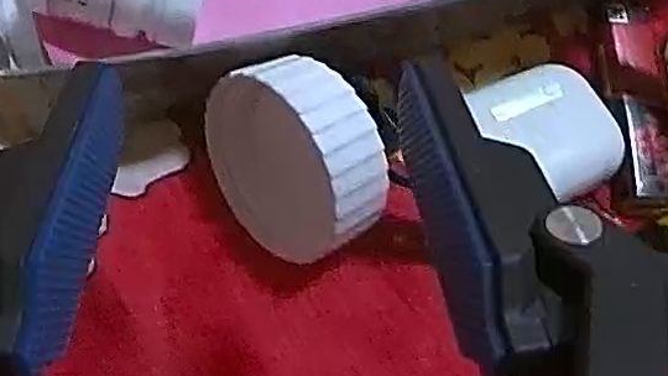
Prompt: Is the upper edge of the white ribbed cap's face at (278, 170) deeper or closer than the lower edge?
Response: Closer

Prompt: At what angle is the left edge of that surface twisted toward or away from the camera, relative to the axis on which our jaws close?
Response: 49° away

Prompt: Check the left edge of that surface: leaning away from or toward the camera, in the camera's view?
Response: Away

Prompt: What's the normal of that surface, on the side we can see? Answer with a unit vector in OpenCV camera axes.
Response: [-0.68, 0.36, -0.63]

